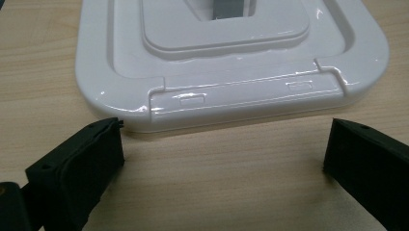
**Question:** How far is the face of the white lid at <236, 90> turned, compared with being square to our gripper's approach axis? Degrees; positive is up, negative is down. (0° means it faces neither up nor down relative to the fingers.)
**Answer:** 42

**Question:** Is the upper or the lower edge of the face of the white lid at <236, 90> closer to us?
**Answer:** The lower edge.

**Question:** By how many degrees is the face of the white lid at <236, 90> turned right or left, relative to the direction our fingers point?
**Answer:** Right by 1 degree.

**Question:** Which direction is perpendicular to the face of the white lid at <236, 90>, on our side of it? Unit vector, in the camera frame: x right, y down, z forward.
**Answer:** x=0.01, y=-0.41, z=-0.91

